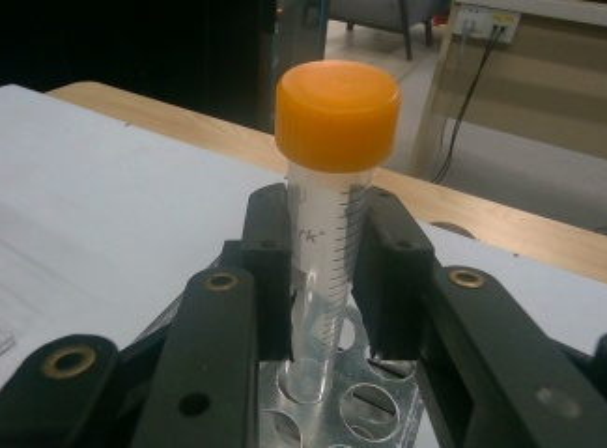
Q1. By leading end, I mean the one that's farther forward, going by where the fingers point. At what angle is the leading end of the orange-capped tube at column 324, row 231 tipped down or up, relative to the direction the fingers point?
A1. down by 63 deg

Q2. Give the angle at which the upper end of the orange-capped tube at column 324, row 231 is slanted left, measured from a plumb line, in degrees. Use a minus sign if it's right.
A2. 3

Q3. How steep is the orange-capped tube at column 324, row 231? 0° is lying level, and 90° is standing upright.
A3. 82 deg

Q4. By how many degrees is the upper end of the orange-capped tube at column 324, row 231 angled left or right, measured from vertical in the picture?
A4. right by 4 deg

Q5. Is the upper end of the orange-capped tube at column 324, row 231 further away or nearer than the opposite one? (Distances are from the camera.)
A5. nearer

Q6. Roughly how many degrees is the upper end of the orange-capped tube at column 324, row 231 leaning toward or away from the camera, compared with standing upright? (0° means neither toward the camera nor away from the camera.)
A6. toward by 7 deg

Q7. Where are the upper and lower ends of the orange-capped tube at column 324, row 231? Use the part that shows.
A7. column 337, row 61 and column 312, row 403

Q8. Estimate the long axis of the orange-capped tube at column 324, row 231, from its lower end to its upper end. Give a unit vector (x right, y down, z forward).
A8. [0.01, -0.71, -0.70]

